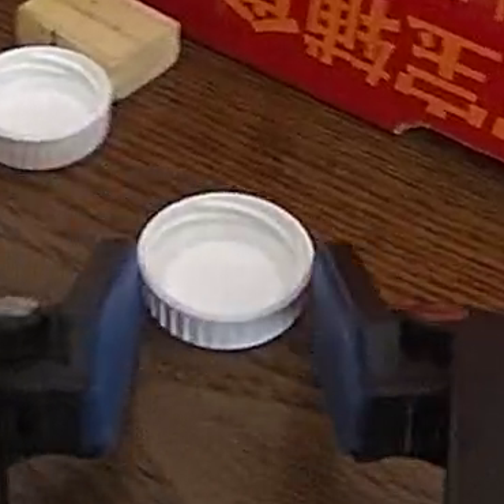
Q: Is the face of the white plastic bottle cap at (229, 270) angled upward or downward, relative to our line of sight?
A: Up
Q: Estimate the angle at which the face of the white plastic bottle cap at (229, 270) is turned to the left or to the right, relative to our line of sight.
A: 0 degrees
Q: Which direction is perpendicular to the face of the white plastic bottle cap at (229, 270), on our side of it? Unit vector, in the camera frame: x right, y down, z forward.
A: x=0.03, y=-0.30, z=-0.95
